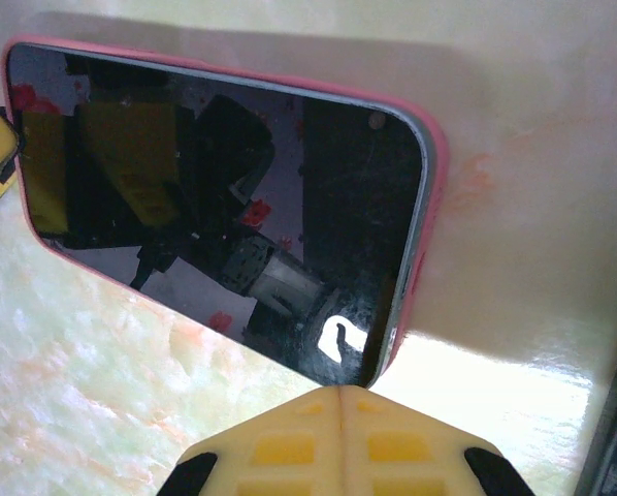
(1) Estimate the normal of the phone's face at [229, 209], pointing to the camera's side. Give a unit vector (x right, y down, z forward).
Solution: [-0.46, 0.28, -0.84]
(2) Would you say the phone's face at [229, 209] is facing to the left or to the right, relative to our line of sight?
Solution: to the left
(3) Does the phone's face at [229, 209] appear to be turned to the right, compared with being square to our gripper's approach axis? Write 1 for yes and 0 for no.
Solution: 0
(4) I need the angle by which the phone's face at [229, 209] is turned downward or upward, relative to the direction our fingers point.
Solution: upward by 7 degrees
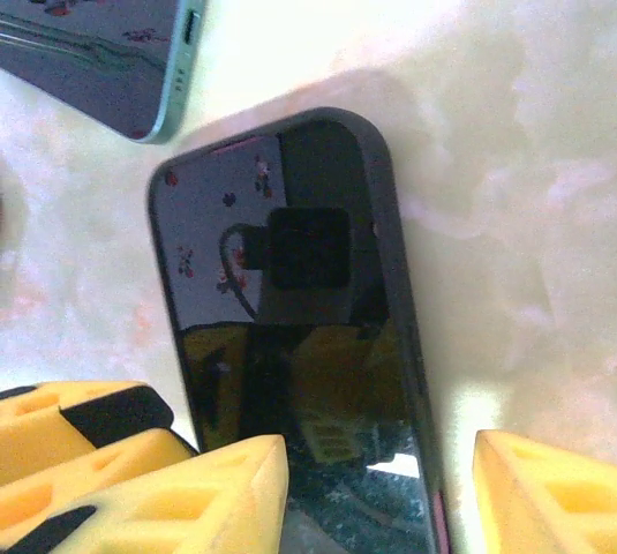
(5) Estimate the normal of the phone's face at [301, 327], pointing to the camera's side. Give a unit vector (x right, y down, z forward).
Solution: [-0.58, 0.19, -0.79]
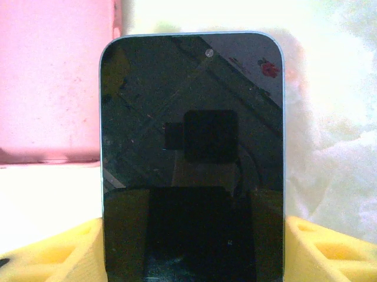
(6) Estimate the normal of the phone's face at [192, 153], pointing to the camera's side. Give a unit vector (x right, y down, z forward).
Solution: [-0.06, -0.02, -1.00]
